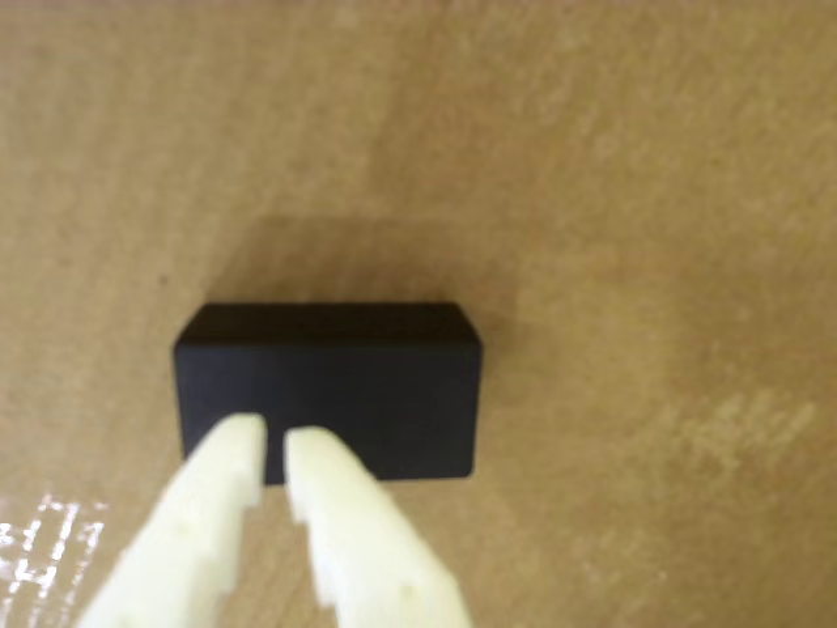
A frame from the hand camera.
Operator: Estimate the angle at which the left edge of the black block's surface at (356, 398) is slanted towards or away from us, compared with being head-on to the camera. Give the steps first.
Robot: Normal (right, down, forward): [0.12, 0.40, -0.91]
Result: 5 deg towards
